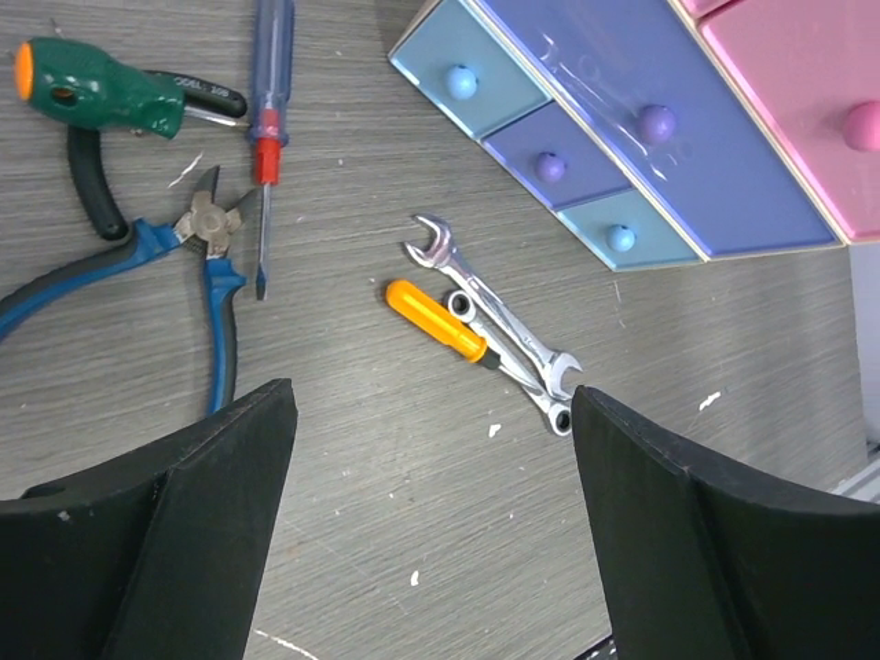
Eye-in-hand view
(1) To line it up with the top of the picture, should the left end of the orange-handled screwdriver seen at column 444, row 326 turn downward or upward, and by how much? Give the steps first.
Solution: Ends: left column 389, row 285; right column 499, row 367
Result: Turn it down by 36°
